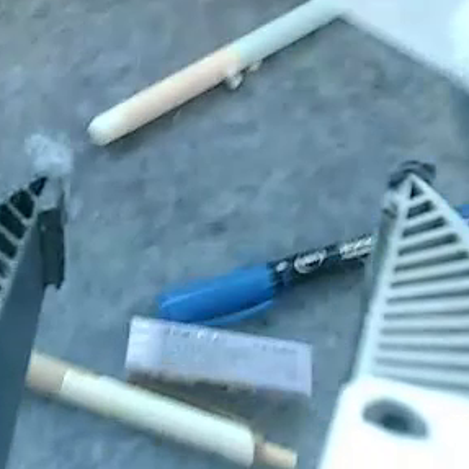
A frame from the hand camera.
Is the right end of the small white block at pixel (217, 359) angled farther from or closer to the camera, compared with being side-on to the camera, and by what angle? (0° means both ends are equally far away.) 3 degrees farther from the camera
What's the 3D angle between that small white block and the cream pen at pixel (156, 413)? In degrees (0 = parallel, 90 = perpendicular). 9 degrees
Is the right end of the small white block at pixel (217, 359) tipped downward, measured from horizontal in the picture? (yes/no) Yes
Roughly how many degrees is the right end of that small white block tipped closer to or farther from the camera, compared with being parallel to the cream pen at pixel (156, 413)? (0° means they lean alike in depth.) 0 degrees
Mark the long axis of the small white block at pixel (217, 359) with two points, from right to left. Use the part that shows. (312, 373) and (126, 345)
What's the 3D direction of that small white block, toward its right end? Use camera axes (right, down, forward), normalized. [0.99, 0.10, 0.05]
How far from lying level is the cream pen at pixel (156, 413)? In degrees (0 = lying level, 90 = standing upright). 1 degree
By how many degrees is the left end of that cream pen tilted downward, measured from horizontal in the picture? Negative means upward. -18
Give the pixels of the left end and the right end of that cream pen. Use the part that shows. (27, 370) and (294, 459)
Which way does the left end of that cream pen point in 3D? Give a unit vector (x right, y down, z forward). [-0.97, -0.24, -0.03]
